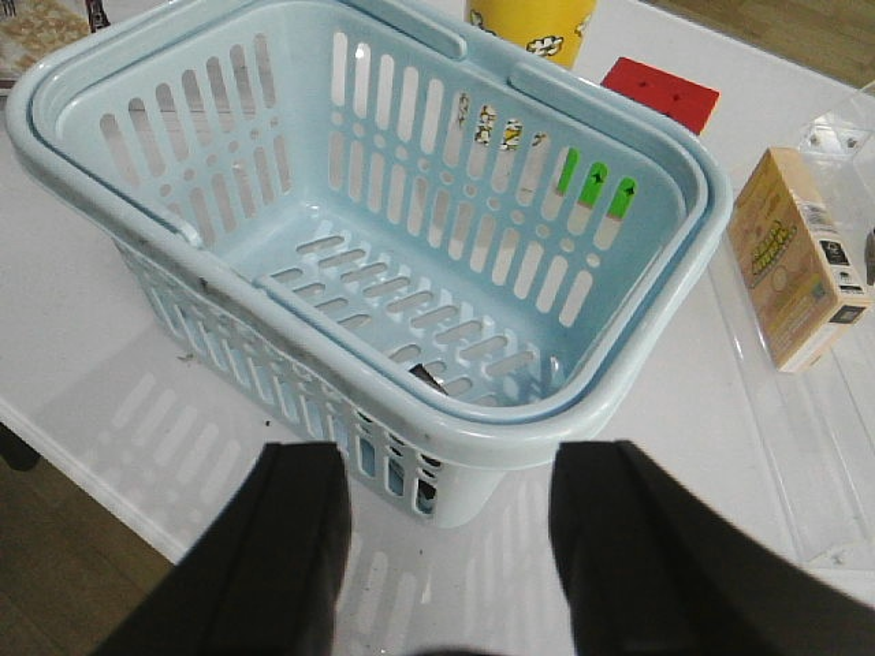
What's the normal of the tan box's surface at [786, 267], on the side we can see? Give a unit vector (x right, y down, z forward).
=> (-0.99, -0.07, -0.11)
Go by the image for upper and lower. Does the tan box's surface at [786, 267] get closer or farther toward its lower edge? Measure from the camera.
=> Closer
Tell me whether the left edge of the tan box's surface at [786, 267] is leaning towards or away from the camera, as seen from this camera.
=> Away from the camera
